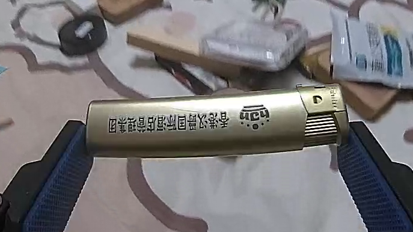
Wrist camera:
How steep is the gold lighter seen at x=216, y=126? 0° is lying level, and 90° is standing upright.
2 deg.
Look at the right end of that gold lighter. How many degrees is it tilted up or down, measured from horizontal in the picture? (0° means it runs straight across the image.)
Up by 3 deg.
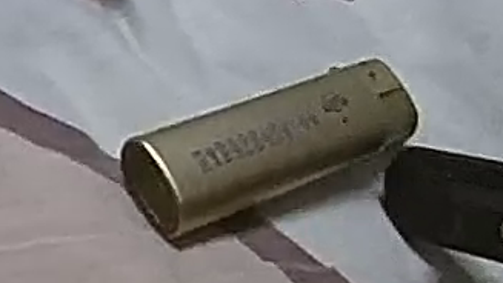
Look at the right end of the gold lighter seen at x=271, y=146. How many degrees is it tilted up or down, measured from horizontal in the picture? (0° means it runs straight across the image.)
Up by 21 deg.
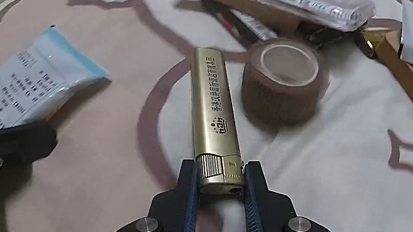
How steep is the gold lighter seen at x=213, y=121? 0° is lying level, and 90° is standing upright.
0 deg.
